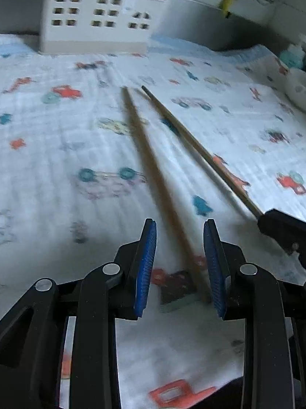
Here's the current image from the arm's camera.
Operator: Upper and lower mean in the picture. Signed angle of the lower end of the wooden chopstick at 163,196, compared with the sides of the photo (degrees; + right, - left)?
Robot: 22
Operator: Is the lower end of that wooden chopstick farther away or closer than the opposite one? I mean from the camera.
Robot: Closer
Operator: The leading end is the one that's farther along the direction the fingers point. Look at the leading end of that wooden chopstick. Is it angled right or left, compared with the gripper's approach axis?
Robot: Left
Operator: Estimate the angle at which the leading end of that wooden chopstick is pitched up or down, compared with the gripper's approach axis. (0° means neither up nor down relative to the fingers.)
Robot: 38° up
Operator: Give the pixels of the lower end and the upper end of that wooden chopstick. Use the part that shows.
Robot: 209,302 and 122,87
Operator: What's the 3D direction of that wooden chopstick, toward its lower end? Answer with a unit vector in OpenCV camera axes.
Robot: [0.31, 0.83, -0.46]
